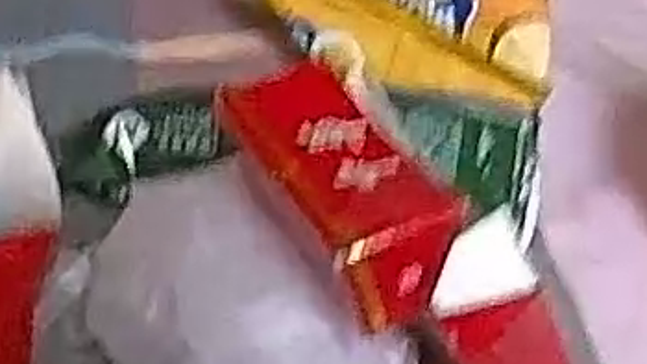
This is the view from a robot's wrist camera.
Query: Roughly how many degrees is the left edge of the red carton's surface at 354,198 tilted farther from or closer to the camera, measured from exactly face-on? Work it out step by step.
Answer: Normal (right, down, forward): (-0.06, -0.79, -0.61)
Result: 4 deg farther from the camera.
